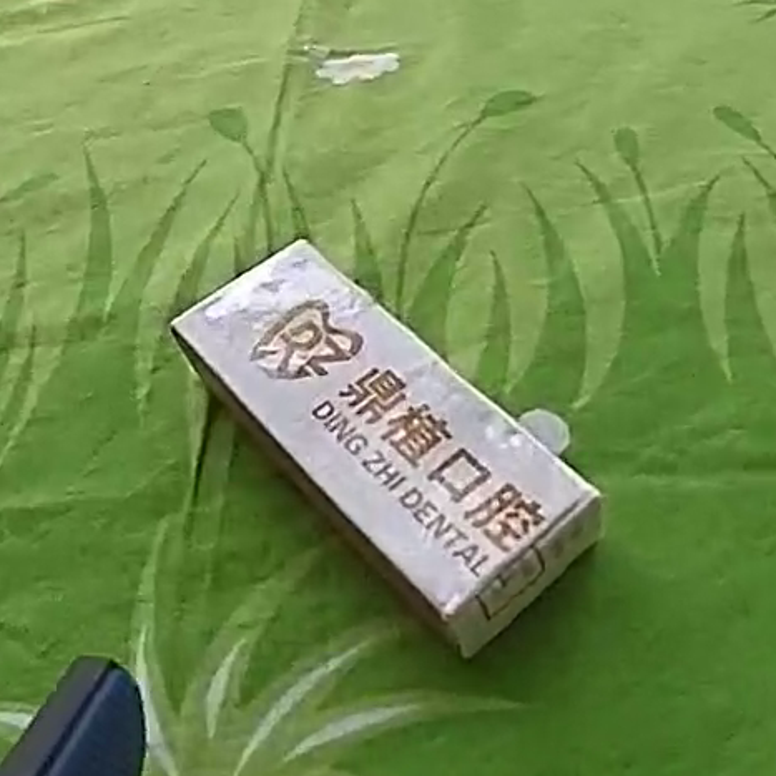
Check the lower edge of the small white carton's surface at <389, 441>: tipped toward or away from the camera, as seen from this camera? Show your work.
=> Normal (right, down, forward): (-0.15, -0.59, -0.79)
Result: toward
